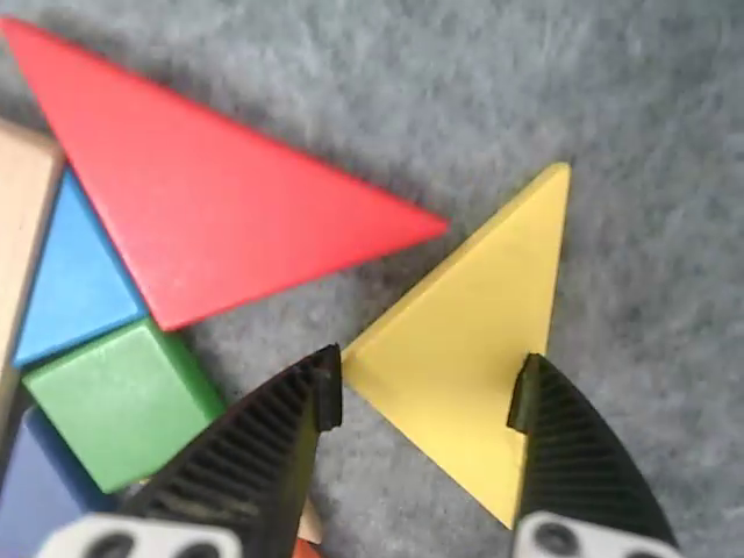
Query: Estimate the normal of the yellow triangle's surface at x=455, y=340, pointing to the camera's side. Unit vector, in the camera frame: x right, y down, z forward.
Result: x=0.07, y=0.33, z=-0.94
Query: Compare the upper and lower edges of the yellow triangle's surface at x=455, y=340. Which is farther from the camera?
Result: Lower.
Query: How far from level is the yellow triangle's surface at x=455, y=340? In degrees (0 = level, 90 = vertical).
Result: 3 degrees.
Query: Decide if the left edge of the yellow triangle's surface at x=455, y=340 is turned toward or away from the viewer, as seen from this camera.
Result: Toward.
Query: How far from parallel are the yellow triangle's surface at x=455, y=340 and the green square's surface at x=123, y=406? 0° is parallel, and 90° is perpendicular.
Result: 4 degrees.
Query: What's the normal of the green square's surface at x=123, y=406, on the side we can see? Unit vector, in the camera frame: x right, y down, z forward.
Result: x=0.03, y=0.28, z=-0.96
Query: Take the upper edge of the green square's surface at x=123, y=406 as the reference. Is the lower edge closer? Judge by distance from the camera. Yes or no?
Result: No.
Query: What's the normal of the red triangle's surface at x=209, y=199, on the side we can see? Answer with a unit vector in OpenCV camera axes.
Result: x=0.04, y=0.32, z=-0.95
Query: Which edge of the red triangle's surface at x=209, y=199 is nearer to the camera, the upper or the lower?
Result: Upper.
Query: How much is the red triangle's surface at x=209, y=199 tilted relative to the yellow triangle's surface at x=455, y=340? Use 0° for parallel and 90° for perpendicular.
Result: 2 degrees.
